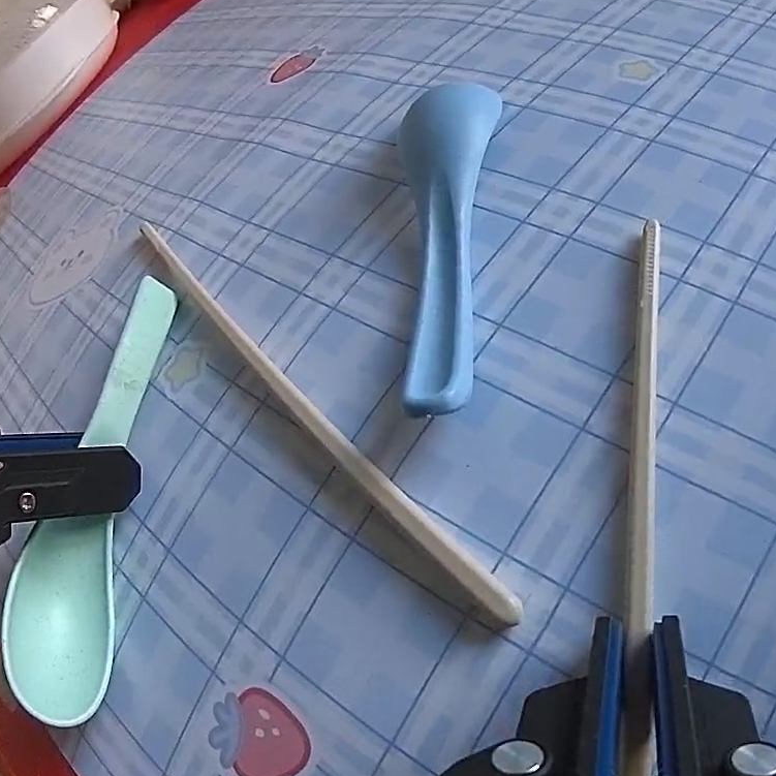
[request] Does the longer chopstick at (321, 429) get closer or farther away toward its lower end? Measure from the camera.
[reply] Closer
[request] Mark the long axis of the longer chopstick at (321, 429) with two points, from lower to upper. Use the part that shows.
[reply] (521, 620) and (143, 224)
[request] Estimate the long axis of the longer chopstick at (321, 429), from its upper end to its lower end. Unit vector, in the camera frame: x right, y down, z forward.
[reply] [0.60, 0.51, -0.61]
